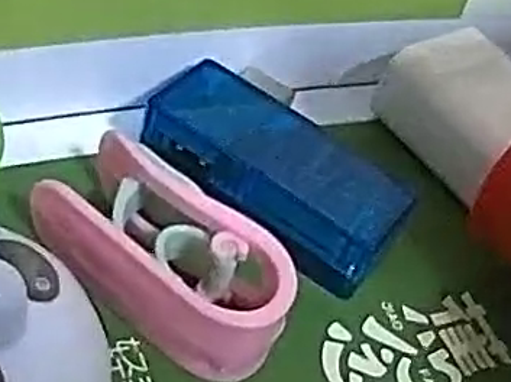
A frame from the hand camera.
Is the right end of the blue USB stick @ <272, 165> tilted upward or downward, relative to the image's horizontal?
downward
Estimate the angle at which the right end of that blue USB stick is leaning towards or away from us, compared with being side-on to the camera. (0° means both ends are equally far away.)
towards us by 14 degrees
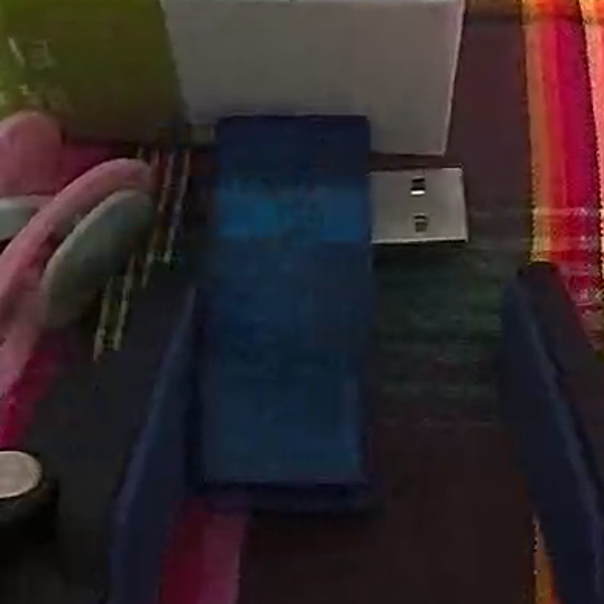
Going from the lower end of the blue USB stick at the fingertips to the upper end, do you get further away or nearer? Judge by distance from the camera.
further away
